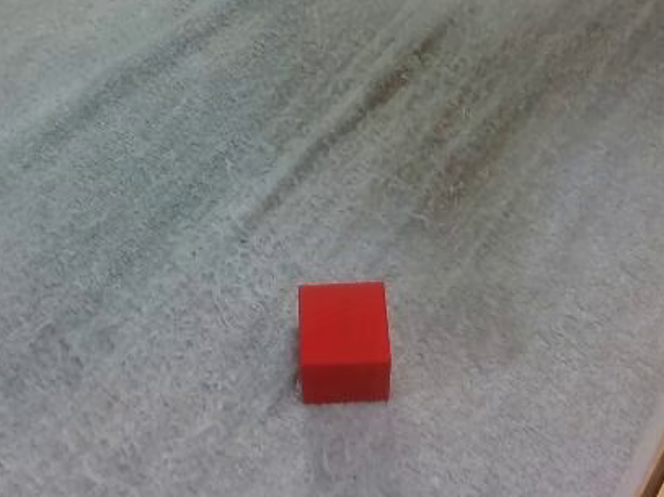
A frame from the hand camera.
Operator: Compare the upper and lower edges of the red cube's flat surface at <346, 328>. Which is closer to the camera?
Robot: lower
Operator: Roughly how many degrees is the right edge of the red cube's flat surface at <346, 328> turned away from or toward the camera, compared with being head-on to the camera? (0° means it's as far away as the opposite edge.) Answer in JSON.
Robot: {"direction": "toward", "degrees": 2}
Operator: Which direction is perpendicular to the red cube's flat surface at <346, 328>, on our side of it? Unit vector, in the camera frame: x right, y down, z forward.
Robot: (-0.04, -0.54, -0.84)
